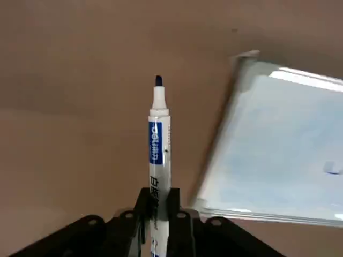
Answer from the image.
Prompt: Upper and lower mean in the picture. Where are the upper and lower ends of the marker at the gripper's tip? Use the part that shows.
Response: column 159, row 75 and column 160, row 256

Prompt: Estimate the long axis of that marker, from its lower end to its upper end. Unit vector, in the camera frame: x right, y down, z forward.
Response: x=0.00, y=-1.00, z=-0.08

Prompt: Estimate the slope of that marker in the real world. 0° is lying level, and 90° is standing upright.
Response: 22 degrees

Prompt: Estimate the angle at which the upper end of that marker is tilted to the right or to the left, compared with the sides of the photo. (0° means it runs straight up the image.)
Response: 0 degrees

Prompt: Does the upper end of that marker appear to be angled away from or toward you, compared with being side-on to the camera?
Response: toward

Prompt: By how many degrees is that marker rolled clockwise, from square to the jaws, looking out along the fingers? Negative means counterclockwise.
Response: 0

